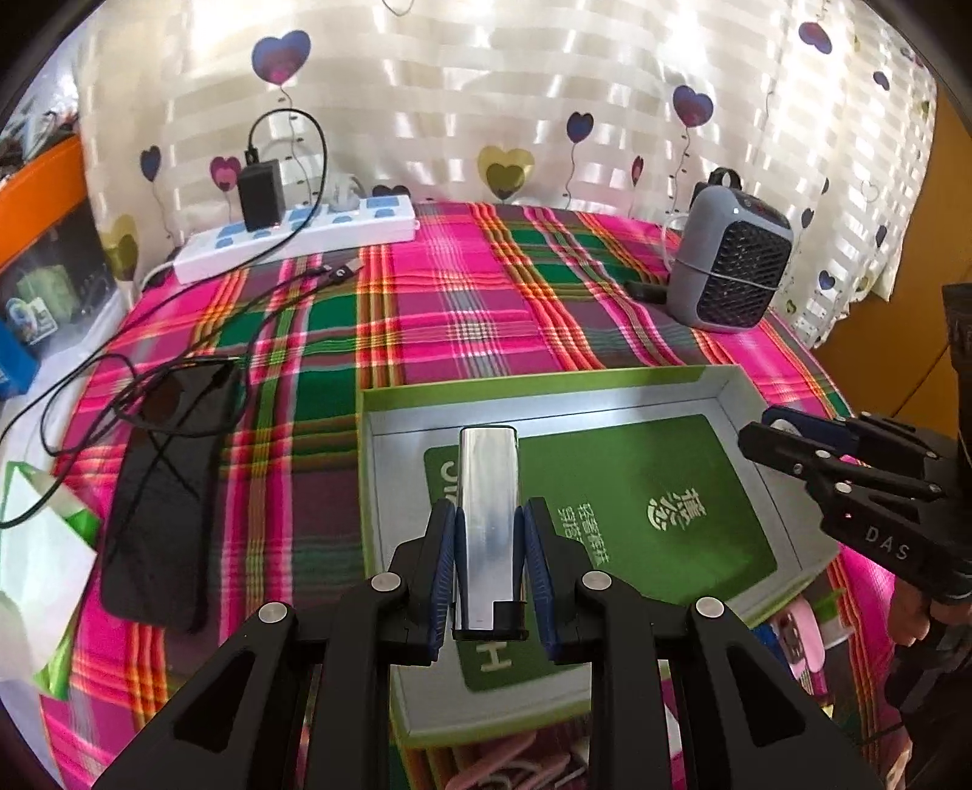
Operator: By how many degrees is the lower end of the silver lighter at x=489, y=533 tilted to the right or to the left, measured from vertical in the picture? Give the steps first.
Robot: Ends: lower x=492, y=641; upper x=486, y=425
Result: 2 degrees to the right
